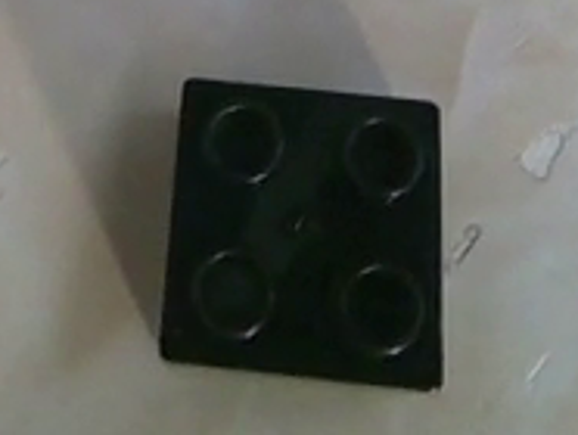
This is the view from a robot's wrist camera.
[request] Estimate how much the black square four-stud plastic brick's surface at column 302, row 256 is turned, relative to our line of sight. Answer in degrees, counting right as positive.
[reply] 5
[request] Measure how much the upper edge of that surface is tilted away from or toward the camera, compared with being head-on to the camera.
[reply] 8° away
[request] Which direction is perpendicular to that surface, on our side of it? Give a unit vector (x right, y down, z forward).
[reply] x=0.07, y=-0.16, z=-0.98
